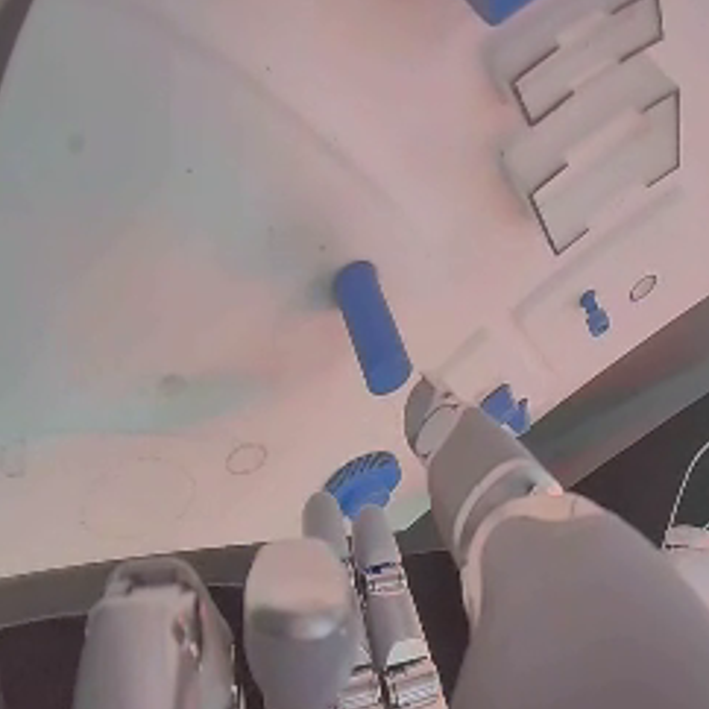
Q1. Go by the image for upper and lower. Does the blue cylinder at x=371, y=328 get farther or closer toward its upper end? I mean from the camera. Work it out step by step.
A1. Ends: upper x=347, y=265; lower x=395, y=389
Axis, lower to upper (right, down, forward): (-0.33, -0.73, 0.60)
Result: farther

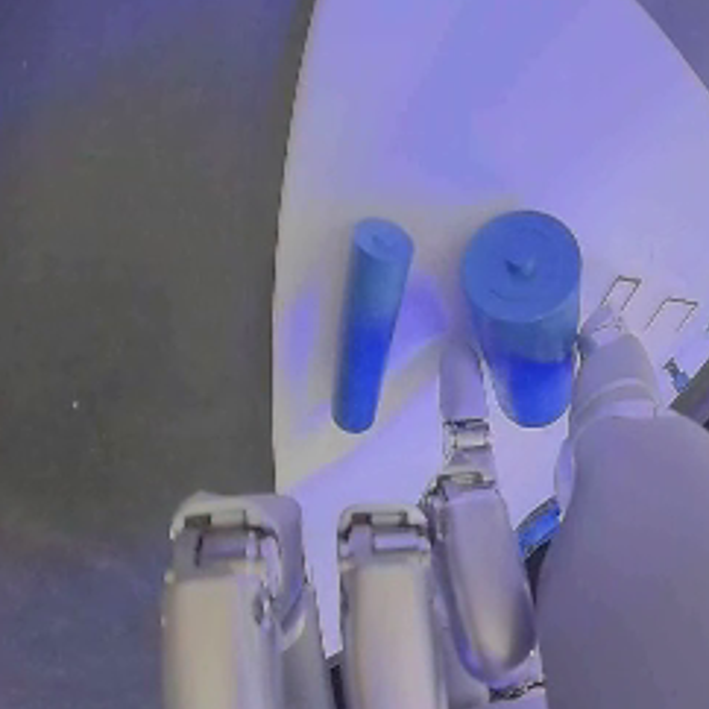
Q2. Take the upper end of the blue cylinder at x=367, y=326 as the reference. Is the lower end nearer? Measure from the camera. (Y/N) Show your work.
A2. Ends: lower x=353, y=432; upper x=387, y=220
Axis, upper to lower (right, down, forward): (-0.12, 0.75, 0.65)
Result: N

